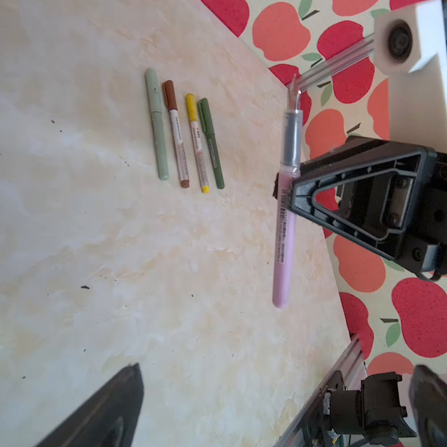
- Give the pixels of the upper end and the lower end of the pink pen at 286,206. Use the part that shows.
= 292,103 and 280,307
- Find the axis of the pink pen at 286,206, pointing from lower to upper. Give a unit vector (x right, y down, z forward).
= [0.00, -0.94, -0.33]
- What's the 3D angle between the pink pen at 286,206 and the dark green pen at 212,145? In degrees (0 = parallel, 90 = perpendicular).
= 29°.
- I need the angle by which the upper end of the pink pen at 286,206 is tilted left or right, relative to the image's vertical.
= 3° right.
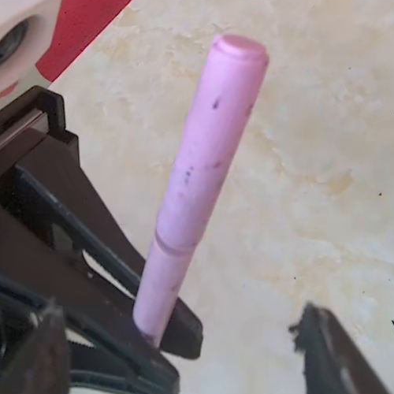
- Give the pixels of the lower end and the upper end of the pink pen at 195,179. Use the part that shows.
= 142,339 and 242,36
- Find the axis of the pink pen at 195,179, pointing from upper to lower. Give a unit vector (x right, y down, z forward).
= [-0.26, 0.68, 0.69]
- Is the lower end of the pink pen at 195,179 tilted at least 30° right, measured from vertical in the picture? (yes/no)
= No.
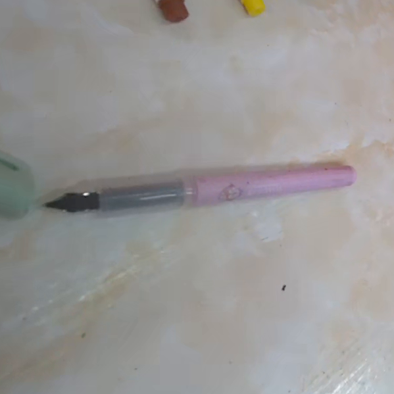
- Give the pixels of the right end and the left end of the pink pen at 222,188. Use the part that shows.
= 355,173 and 45,206
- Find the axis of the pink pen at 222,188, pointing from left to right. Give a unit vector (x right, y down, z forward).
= [0.96, -0.10, 0.28]
